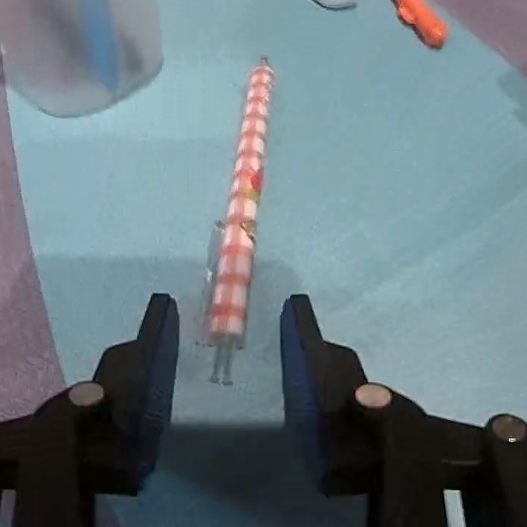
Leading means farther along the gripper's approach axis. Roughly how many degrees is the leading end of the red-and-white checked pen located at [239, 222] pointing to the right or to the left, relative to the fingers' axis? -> To the right by 9 deg.
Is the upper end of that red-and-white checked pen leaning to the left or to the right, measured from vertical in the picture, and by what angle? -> To the right by 8 deg.
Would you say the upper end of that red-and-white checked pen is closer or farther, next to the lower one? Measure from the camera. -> Farther.
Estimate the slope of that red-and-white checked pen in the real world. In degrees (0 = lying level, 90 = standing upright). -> 0 deg.
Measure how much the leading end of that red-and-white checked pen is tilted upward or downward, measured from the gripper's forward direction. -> Upward by 36 deg.
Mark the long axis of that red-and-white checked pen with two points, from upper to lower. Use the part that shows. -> [263, 60] and [216, 383]
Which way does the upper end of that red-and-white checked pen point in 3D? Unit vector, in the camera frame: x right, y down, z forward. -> x=0.09, y=-0.86, z=0.50
